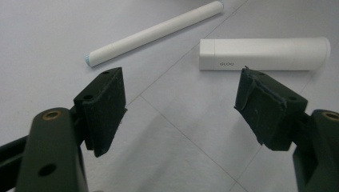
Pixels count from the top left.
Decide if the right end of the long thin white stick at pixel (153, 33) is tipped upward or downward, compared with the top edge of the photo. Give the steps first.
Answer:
Ends: right (223, 5); left (86, 61)
Result: up
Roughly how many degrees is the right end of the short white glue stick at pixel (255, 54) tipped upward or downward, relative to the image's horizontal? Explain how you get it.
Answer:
Ends: right (329, 54); left (199, 54)
Result: 0 degrees
